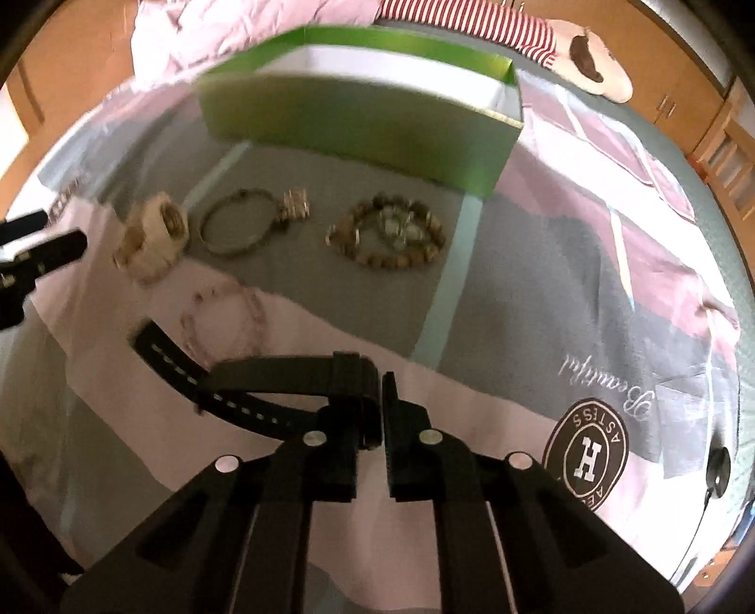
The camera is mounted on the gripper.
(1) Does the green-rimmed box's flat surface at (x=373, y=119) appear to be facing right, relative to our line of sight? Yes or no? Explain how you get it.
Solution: Normal (right, down, forward): x=-0.34, y=0.86, z=-0.39
Result: no
